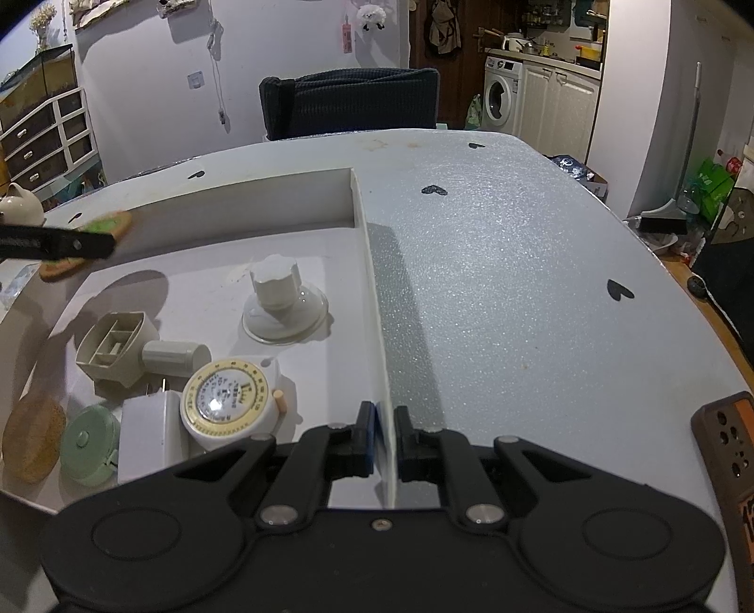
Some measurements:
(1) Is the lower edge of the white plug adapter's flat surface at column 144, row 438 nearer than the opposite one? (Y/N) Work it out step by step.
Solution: Normal (right, down, forward): [-0.07, -0.67, -0.74]
Result: Y
